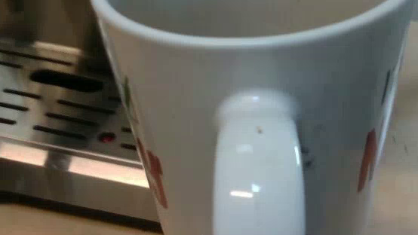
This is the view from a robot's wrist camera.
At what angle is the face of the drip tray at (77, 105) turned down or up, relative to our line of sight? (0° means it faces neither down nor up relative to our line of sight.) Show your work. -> Normal (right, down, forward): [0.04, -0.77, -0.64]
Result: 52 degrees up
